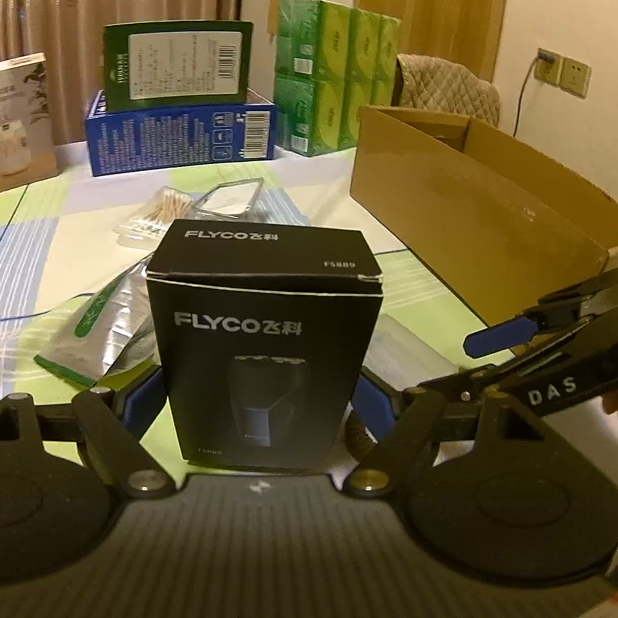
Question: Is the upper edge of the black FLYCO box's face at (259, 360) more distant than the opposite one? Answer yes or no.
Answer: No.

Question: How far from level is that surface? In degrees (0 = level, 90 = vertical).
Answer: 83°.

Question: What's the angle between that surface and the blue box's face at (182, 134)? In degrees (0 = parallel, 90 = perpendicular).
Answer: 23°.

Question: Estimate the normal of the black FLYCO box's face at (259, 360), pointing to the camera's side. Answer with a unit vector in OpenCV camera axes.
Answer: [0.05, 0.59, -0.80]

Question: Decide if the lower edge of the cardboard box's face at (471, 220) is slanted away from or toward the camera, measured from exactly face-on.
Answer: Away.

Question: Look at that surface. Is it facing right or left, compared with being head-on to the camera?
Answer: Left.

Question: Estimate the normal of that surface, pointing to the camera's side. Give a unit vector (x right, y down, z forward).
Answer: [-0.89, 0.23, -0.38]

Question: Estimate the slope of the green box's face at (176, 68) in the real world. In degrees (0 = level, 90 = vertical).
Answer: 90°.

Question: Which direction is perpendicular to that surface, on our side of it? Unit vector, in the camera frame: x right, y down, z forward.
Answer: [0.40, 0.68, -0.62]

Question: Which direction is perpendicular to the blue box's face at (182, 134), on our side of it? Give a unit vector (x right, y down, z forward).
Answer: [0.41, 0.65, -0.64]

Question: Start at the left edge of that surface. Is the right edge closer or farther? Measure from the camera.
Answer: Farther.

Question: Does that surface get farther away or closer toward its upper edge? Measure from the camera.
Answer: Closer.

